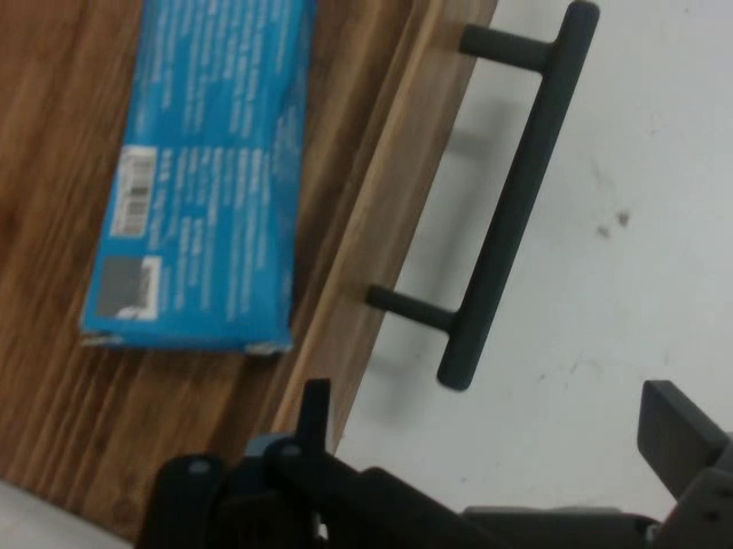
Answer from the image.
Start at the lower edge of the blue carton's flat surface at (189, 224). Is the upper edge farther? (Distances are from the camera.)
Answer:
Yes
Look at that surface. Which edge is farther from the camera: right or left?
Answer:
Left
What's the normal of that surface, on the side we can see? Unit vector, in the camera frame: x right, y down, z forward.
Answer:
[-0.12, -0.12, -0.99]
